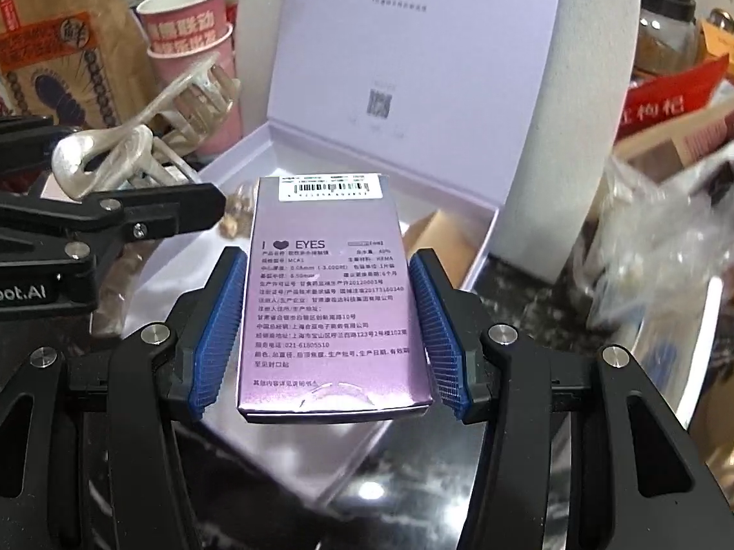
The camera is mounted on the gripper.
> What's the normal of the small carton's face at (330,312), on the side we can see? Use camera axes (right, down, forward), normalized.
[0.06, -0.53, -0.84]
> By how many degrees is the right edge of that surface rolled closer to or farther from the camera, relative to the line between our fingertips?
Closer to the camera by 1 deg
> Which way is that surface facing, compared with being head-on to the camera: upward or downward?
Upward
